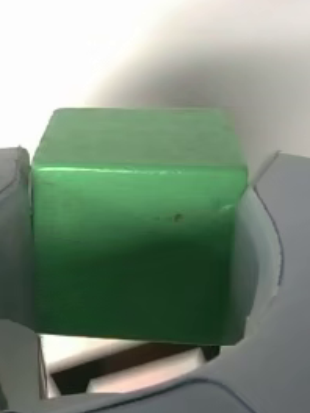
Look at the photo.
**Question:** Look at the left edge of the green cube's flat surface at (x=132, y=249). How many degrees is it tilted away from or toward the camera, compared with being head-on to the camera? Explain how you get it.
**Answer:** Normal (right, down, forward): (-0.02, 0.42, -0.91)
Result: 4° away from the camera

